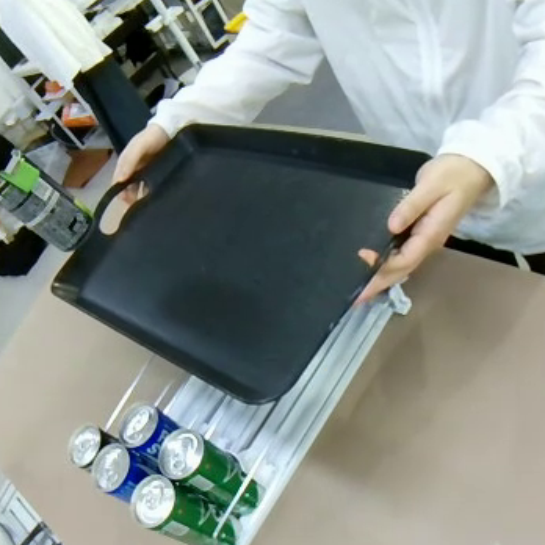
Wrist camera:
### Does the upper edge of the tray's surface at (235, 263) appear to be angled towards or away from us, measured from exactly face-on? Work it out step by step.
Normal (right, down, forward): x=-0.46, y=-0.57, z=-0.69
Result: away

